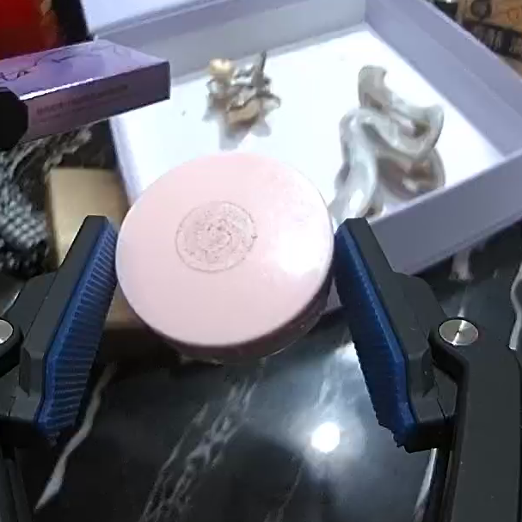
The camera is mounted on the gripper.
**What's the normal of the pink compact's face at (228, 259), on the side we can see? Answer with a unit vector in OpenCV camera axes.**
[-0.11, -0.41, -0.90]

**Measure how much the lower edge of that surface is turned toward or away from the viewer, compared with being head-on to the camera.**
25° toward.

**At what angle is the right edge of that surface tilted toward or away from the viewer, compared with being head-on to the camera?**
10° toward.

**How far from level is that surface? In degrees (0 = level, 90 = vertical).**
9°.

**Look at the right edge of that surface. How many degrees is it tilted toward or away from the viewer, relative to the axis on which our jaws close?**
10° toward.

